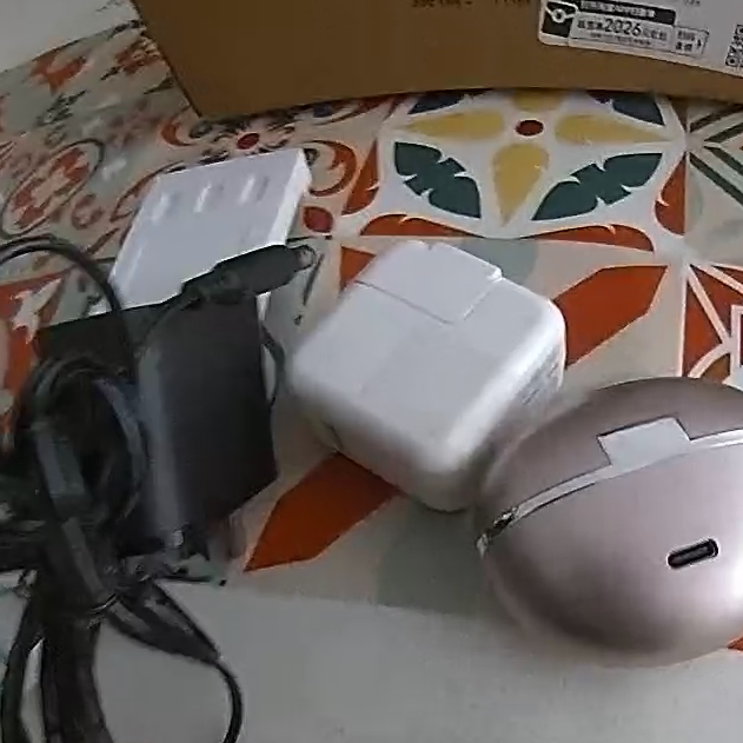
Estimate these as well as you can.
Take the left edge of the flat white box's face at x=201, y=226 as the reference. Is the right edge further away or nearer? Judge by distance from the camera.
Nearer
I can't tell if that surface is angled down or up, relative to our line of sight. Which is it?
Up
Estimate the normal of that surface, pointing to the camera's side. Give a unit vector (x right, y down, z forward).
x=-0.23, y=-0.54, z=-0.81
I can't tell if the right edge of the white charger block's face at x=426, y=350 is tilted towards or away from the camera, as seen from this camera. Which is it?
Towards
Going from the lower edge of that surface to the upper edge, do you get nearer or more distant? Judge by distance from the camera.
More distant
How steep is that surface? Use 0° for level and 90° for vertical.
5°
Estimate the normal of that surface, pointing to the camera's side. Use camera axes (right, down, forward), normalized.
x=-0.21, y=-0.49, z=-0.85
